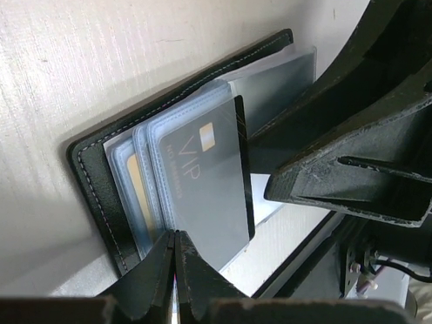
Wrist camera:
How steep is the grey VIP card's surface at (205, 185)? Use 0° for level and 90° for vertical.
2 degrees.
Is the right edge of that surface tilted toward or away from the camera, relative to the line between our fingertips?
Away from the camera.
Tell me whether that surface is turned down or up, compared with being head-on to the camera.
Down.
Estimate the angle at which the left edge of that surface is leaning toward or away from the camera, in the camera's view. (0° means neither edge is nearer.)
Toward the camera by 53 degrees.
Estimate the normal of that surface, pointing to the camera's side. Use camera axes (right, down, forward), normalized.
(0.80, 0.17, -0.58)
